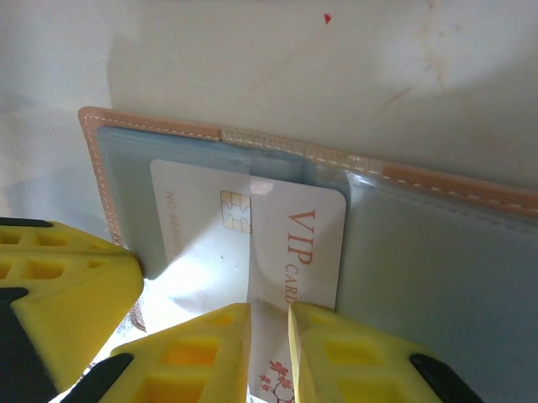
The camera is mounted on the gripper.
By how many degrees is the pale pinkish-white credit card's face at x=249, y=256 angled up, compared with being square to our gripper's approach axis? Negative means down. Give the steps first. Normal (right, down, forward): (-0.49, 0.39, -0.78)
Fingers: (0.01, -0.45, 0.89)
Result: 0
